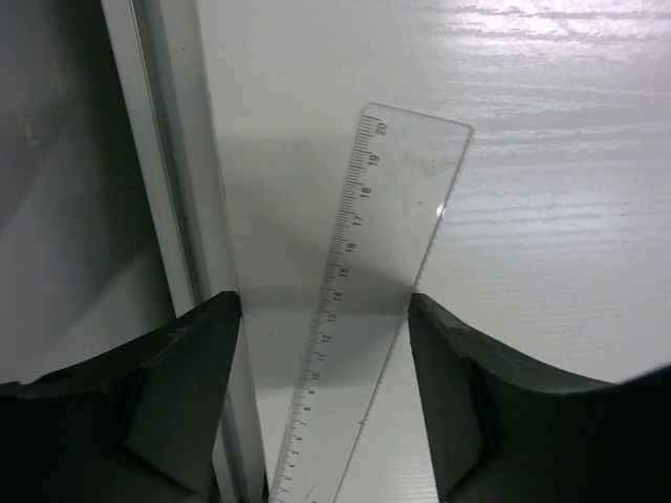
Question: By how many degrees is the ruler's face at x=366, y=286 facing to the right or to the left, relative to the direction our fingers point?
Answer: To the right by 3 degrees.

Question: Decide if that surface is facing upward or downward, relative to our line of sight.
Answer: Downward.

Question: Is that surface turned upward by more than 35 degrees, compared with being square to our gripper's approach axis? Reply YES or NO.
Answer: NO

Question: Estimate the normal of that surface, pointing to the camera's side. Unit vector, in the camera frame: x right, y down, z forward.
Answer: [0.04, 0.48, -0.88]

